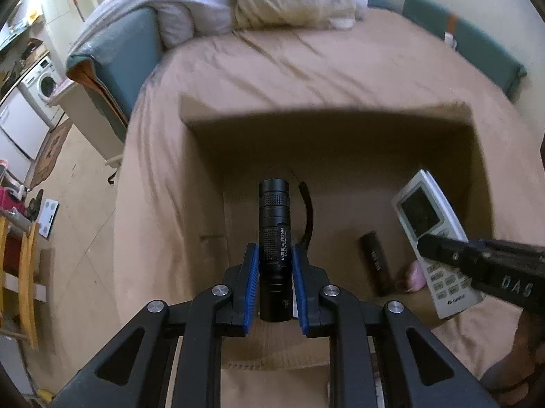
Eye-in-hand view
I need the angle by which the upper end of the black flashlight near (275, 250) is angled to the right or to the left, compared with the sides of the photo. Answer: 1 degree left
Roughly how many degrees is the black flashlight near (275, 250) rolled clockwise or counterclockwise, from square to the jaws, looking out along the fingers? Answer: 1 degree CCW
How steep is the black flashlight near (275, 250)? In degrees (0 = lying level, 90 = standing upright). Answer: 11 degrees
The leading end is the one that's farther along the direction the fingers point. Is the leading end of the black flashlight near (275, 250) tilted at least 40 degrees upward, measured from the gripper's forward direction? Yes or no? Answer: yes
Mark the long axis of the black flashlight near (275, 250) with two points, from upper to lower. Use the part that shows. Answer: (274, 178) and (276, 321)
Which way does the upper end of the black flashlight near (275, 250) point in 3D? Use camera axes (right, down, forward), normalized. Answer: [-0.02, -0.97, 0.26]
